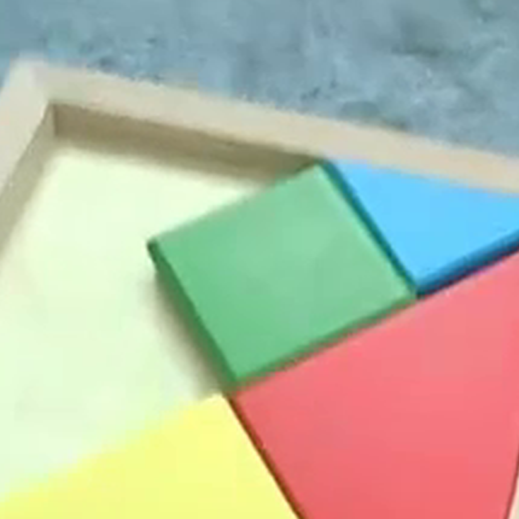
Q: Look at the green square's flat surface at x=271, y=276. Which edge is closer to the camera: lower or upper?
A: Lower.
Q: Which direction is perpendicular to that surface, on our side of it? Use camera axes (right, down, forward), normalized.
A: (-0.11, -0.58, -0.80)
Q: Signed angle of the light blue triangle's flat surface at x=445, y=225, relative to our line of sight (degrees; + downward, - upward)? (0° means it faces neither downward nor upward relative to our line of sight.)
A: -39
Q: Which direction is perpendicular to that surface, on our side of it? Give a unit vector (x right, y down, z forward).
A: (-0.10, -0.60, -0.79)
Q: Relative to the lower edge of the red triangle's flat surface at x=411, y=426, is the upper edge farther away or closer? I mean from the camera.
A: Farther away.
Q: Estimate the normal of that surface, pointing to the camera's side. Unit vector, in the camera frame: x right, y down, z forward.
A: (-0.11, -0.57, -0.82)
